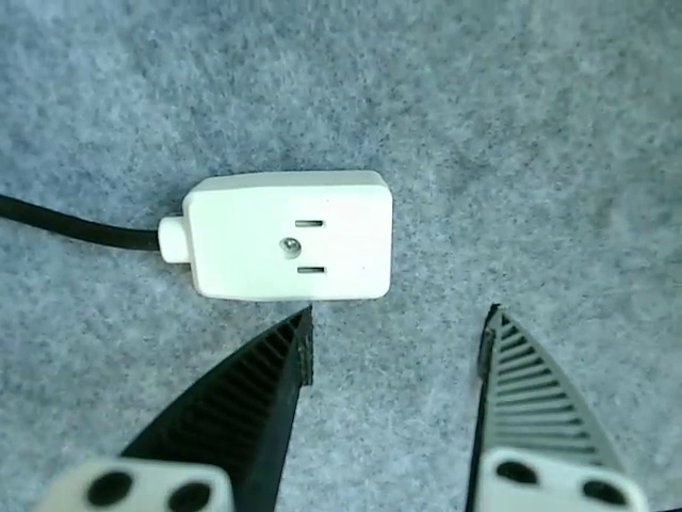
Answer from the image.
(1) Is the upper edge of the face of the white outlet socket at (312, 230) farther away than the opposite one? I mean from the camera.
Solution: no
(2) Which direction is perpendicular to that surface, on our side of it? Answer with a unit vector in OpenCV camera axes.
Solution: [0.02, 0.35, -0.94]
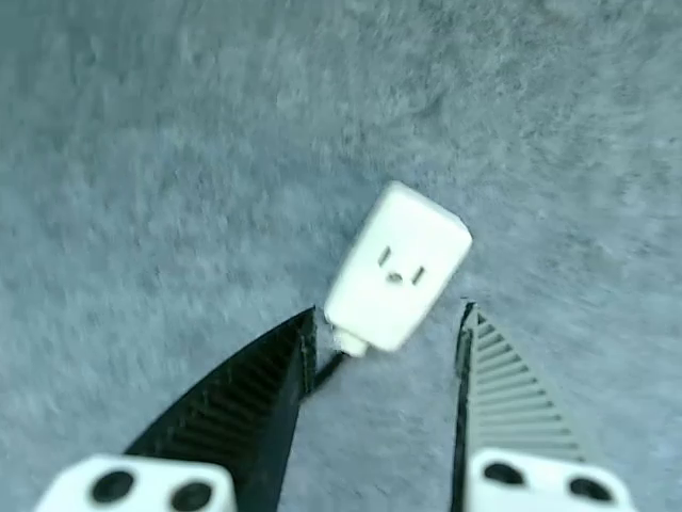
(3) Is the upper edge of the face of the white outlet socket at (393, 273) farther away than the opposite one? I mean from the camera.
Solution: no
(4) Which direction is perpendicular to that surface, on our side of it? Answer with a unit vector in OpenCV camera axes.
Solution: [-0.09, 0.31, -0.95]
